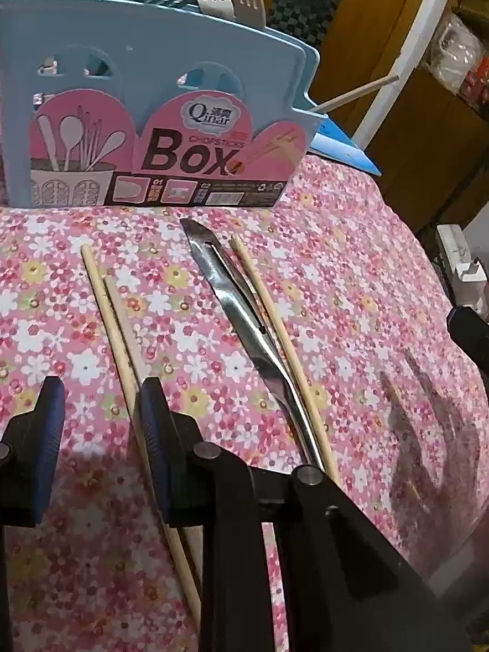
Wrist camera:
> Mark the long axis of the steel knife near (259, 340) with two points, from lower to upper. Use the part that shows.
(319, 470) and (185, 216)
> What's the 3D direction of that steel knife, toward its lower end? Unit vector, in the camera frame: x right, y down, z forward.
(0.48, 0.85, -0.23)
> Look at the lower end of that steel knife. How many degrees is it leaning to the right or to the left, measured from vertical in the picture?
right by 28 degrees
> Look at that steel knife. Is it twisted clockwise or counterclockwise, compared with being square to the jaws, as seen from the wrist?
CCW
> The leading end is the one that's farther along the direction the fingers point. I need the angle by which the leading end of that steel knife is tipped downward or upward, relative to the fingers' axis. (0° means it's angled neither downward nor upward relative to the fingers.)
up by 46 degrees
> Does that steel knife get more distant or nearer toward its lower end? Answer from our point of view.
nearer
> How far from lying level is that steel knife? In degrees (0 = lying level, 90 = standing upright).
1 degree
